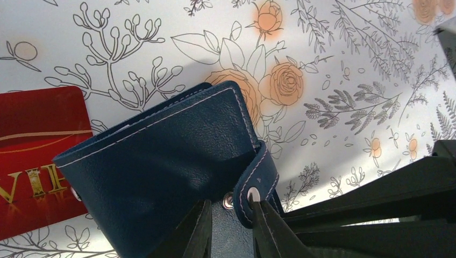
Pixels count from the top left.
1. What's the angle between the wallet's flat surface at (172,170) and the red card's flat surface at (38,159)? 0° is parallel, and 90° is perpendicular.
3°
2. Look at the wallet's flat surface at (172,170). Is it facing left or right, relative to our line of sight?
right
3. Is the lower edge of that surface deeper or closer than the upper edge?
deeper
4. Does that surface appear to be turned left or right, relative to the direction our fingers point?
right
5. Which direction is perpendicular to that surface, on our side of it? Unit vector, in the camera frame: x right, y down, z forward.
[0.42, 0.11, -0.90]
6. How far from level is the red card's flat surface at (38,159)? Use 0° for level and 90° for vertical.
0°
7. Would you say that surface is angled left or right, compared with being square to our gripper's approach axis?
right
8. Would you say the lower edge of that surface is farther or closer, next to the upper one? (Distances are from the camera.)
farther
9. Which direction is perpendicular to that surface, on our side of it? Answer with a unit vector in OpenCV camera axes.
[0.44, 0.08, -0.89]
